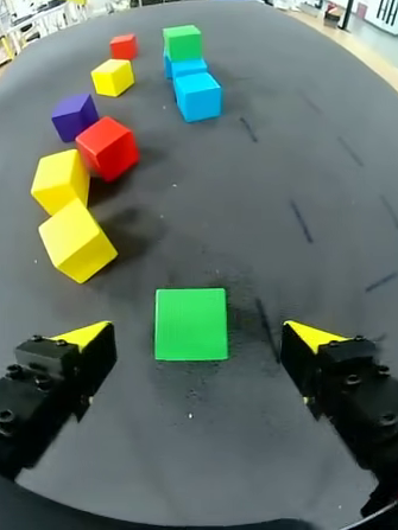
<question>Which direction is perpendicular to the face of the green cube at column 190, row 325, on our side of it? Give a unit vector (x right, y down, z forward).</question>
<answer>[-0.04, -0.31, -0.95]</answer>
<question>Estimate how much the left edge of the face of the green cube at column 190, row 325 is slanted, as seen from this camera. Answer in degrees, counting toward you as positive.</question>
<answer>-4</answer>
